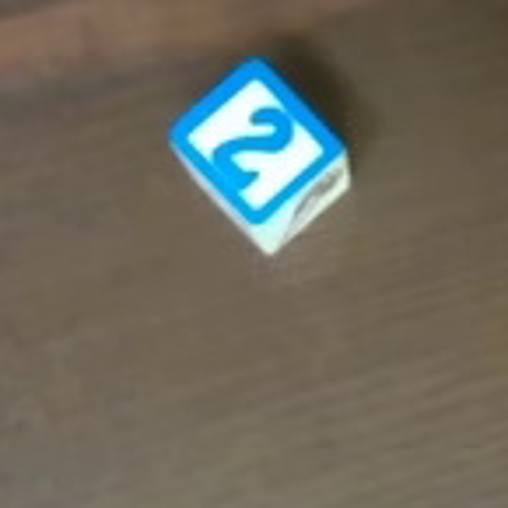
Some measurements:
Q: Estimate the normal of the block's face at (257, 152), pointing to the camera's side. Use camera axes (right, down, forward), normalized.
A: [-0.14, -0.19, -0.97]
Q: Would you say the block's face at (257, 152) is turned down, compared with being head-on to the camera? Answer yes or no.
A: no
